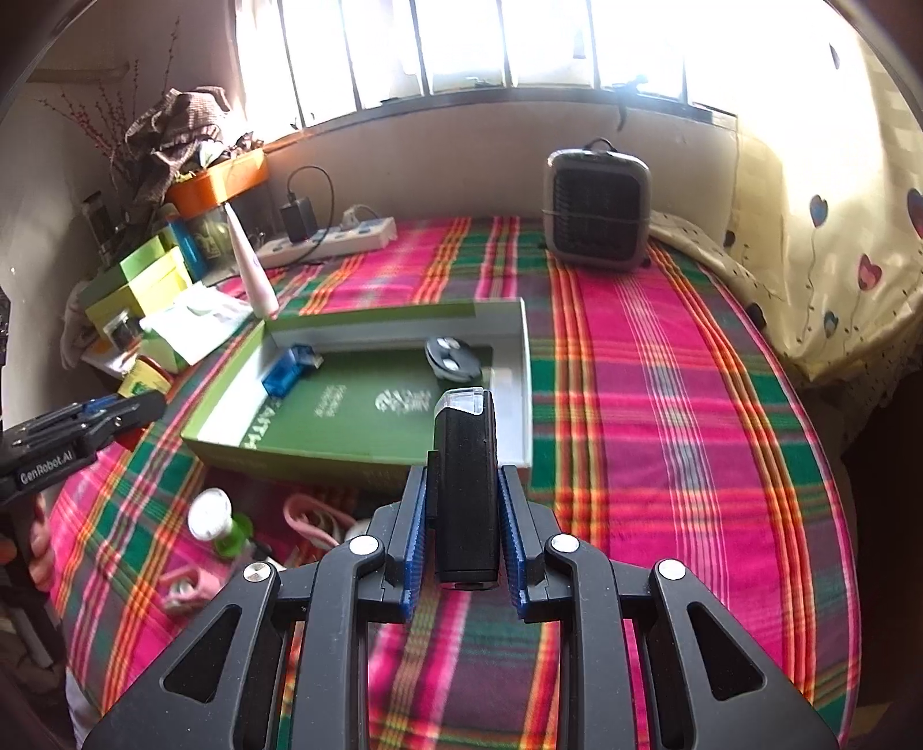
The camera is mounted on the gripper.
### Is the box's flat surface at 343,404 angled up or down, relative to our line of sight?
Up

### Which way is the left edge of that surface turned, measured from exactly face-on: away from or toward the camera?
Away

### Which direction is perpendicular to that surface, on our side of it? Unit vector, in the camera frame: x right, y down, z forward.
[-0.11, -0.72, -0.69]

